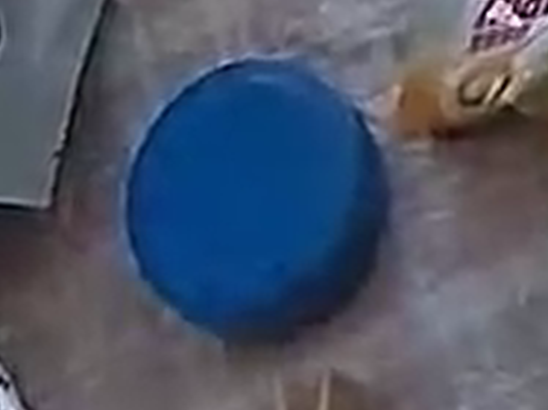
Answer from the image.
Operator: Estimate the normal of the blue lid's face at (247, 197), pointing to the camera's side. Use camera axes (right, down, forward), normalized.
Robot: [-0.42, -0.39, -0.82]
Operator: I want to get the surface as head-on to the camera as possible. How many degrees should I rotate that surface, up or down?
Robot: turn it 26° down
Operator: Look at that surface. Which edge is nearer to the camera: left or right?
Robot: right
